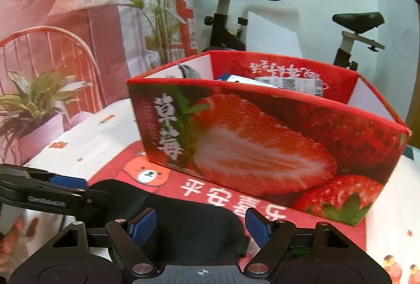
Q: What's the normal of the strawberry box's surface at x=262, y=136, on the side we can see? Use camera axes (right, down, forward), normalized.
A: [-0.47, 0.50, -0.72]
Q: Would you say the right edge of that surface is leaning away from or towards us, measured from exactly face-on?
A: Towards
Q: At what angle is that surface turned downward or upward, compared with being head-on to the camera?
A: Down by 30°
